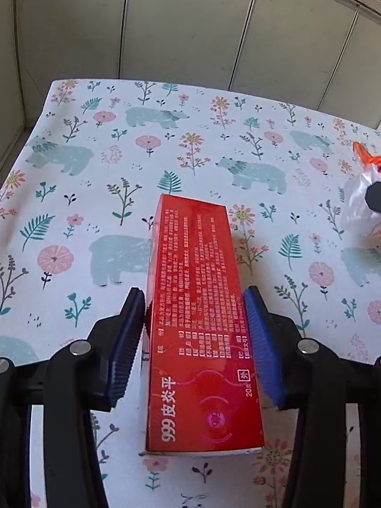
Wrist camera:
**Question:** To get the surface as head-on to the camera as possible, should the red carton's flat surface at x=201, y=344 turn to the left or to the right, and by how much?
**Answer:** turn it to the left by 17°

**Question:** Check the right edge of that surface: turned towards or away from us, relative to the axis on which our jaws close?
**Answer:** away from us

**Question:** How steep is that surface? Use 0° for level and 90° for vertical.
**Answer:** 11°

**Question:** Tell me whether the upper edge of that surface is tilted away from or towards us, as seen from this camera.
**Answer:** away from us

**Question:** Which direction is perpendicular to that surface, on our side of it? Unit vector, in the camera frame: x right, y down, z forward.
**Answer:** x=0.23, y=-0.69, z=-0.69

